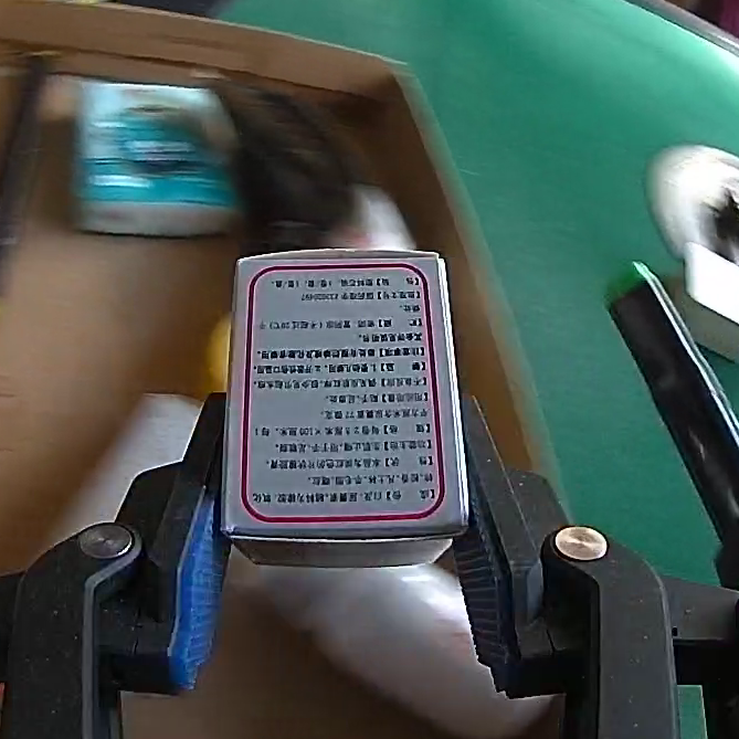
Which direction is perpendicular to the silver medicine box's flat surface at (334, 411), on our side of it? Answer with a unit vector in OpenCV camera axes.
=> x=0.05, y=-0.38, z=-0.92
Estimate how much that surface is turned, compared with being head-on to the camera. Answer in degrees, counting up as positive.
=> 19
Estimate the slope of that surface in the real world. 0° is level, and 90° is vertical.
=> 19 degrees
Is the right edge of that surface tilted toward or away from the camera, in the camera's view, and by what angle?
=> 0 degrees
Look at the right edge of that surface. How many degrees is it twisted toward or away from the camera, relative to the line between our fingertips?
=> 0 degrees
